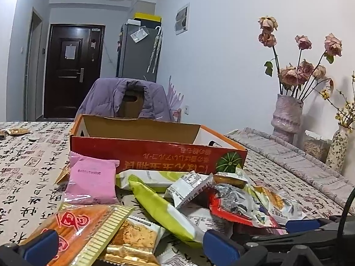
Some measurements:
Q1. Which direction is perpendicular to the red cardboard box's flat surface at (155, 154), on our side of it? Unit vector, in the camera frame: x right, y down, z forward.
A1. x=0.32, y=0.28, z=-0.90

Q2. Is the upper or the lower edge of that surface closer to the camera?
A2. Upper

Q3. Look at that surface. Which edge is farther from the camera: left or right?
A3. Right

